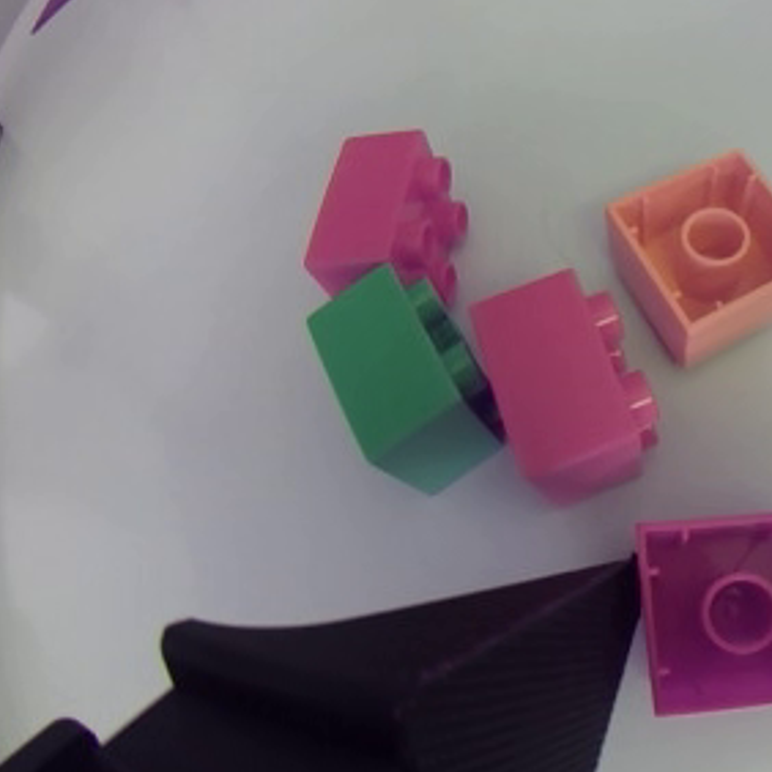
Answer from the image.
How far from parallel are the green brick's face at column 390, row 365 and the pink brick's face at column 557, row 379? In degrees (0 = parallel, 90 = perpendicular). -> 1°
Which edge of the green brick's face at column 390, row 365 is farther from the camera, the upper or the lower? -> Upper
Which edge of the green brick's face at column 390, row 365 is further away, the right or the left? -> Left
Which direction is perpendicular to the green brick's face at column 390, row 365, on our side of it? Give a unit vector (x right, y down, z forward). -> [-0.39, -0.33, -0.86]
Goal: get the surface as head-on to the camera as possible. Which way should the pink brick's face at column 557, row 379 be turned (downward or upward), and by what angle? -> Turn it 19° down
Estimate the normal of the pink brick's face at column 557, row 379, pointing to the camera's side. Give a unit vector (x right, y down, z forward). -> [-0.39, -0.32, -0.86]
